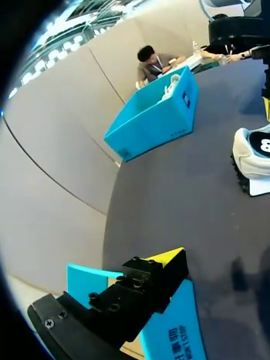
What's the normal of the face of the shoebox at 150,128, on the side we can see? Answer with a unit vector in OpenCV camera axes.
[-0.19, 0.82, -0.54]
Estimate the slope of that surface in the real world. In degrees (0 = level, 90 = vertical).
89°
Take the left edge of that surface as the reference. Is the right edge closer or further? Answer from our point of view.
closer
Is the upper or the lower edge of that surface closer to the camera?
upper
